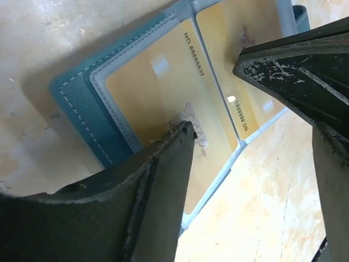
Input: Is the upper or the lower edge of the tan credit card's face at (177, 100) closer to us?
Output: The upper edge
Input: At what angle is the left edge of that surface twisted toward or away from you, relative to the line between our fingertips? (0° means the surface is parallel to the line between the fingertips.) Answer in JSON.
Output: {"direction": "toward", "degrees": 54}
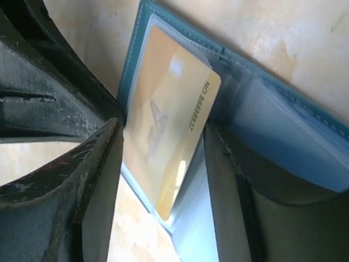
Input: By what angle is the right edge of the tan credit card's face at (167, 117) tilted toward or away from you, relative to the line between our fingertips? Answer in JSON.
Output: {"direction": "toward", "degrees": 51}
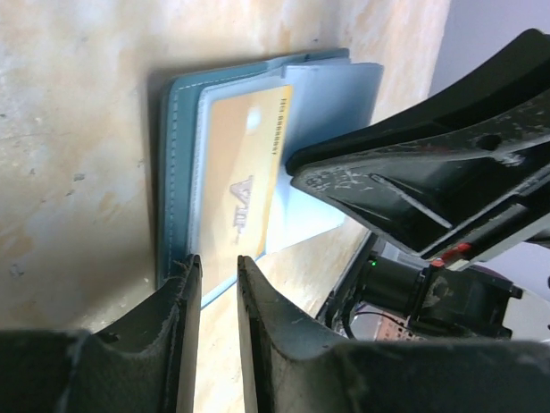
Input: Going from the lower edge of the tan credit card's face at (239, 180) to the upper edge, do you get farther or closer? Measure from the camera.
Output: Closer
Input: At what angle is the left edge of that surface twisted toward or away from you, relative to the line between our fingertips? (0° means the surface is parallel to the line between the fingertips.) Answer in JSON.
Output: {"direction": "toward", "degrees": 51}
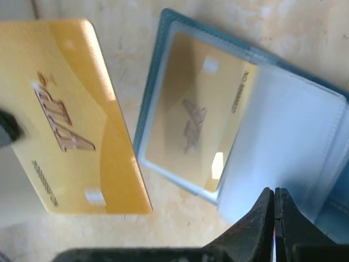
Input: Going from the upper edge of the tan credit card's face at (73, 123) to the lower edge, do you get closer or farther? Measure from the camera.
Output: Farther
